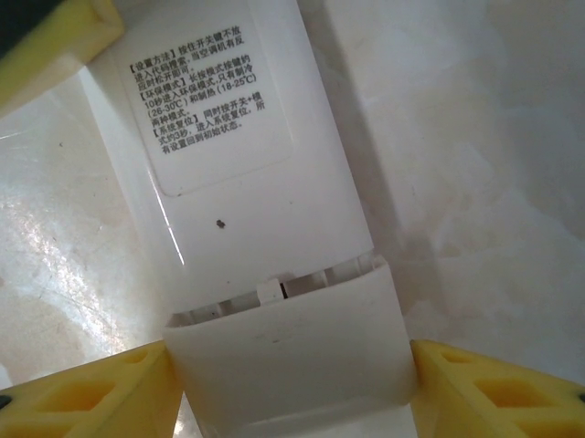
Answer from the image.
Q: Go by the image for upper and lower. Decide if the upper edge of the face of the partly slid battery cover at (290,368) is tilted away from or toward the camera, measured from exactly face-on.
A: toward the camera
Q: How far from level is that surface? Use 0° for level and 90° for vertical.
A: 2 deg
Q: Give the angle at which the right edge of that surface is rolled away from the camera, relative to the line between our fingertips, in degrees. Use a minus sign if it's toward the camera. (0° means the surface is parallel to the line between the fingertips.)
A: 1
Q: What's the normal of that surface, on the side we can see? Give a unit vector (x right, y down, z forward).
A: [0.01, 0.11, -0.99]
